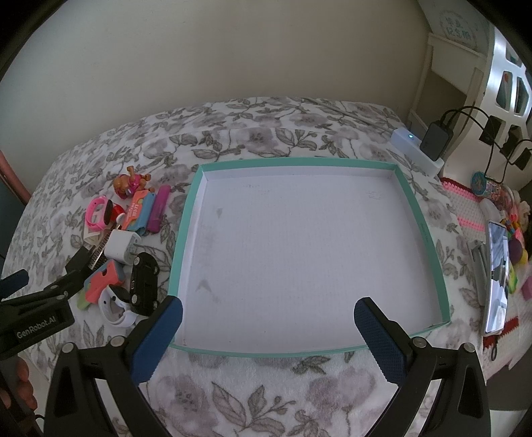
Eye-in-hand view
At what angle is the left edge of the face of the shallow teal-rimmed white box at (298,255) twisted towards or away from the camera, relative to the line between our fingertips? Away by 4°
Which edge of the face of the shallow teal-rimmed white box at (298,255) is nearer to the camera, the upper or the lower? Lower
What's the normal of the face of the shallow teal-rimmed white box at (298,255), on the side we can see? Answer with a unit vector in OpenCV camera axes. [-0.07, -0.56, -0.83]
